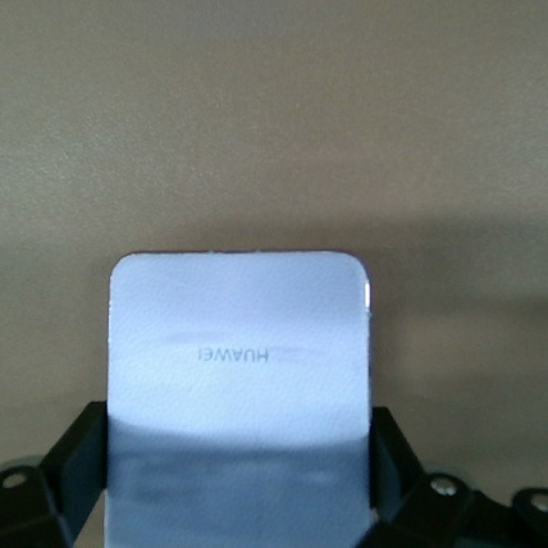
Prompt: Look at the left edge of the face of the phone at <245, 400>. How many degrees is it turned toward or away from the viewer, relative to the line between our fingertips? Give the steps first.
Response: Normal (right, down, forward): x=-0.04, y=-0.03, z=-1.00
Line between the fingertips: x=1.00, y=-0.01, z=0.00
Result: 2 degrees away from the viewer

